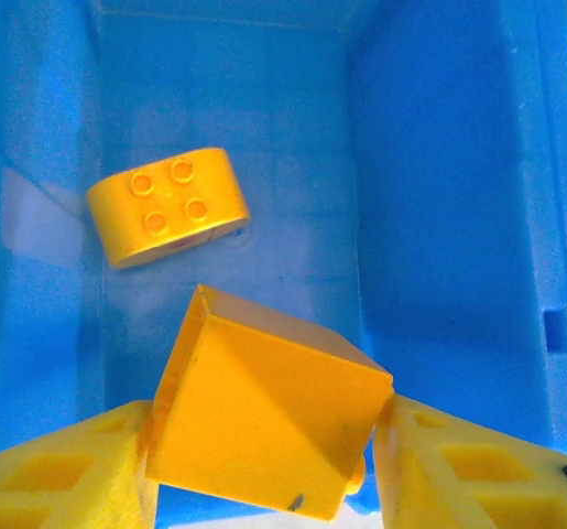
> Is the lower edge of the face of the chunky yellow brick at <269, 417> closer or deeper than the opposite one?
deeper
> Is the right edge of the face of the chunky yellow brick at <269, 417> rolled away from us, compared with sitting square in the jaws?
yes
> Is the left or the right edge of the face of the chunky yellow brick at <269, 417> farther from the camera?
the right edge
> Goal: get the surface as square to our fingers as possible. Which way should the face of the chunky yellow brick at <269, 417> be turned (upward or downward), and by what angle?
turn it downward by 18 deg
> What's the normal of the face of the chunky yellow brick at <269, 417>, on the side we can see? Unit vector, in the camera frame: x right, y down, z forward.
[0.23, 0.13, -0.97]
